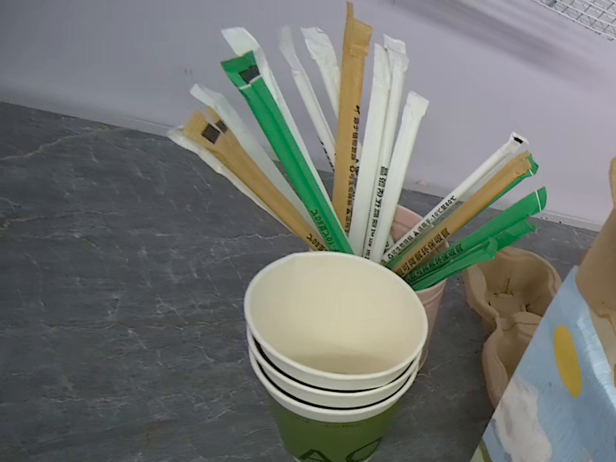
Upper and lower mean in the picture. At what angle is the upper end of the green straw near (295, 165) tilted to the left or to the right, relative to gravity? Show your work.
Ends: upper (234, 54); lower (344, 255)
Axis, lower to upper (right, down, forward): (-0.36, -0.74, -0.57)
Up: (0.05, -0.74, -0.67)
Result: 24° left.
